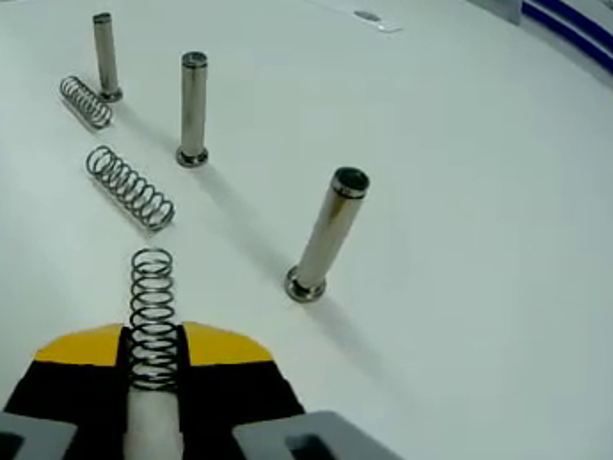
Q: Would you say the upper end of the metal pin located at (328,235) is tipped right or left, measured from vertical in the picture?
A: right
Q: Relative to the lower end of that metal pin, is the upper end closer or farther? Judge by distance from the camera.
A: closer
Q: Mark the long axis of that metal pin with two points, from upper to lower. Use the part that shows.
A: (354,167) and (297,300)
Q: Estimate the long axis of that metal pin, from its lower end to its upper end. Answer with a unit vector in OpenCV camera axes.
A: x=0.22, y=-0.63, z=-0.75
